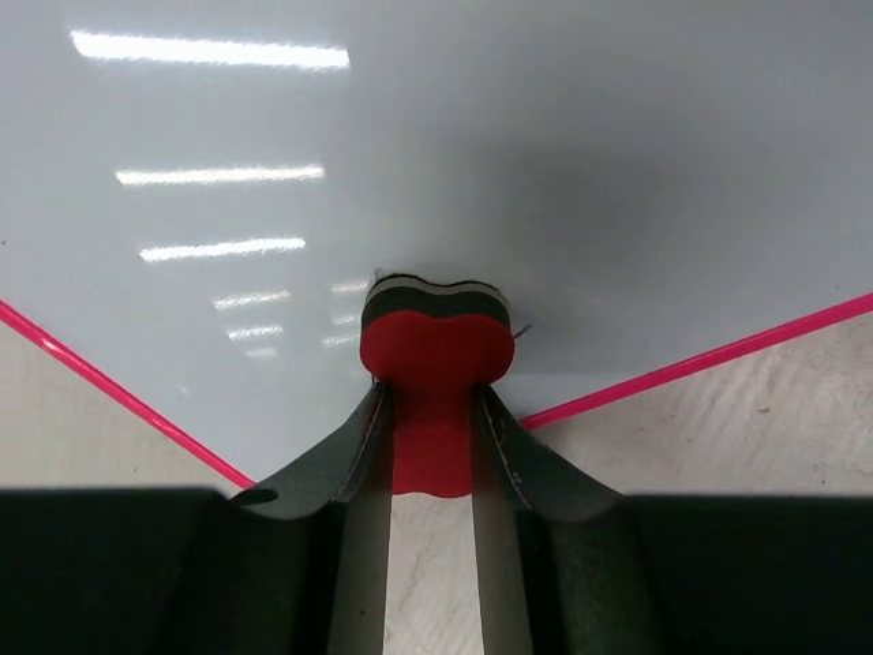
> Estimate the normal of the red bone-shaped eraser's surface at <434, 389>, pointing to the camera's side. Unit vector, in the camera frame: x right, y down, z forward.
x=0.05, y=0.47, z=-0.88
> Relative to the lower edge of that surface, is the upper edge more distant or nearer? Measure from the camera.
nearer
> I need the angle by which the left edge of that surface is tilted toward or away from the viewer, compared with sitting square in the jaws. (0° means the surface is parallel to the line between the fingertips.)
toward the viewer by 3 deg
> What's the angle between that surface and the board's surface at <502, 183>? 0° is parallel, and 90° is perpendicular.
7 deg
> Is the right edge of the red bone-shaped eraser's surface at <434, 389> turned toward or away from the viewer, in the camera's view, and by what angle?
away from the viewer by 3 deg
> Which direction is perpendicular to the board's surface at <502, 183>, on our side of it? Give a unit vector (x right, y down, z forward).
x=0.01, y=0.56, z=-0.83
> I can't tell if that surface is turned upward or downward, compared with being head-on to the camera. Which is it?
downward
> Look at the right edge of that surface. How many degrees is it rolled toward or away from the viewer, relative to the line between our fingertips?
away from the viewer by 1 deg
